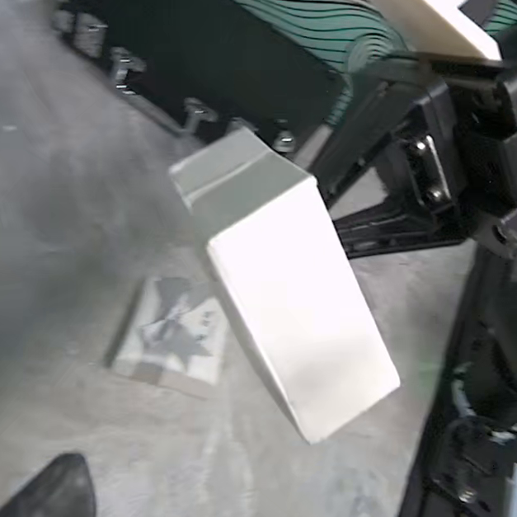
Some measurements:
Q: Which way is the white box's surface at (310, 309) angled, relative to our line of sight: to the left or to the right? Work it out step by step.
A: Normal (right, down, forward): x=0.27, y=0.29, z=-0.92
Result: To the right.
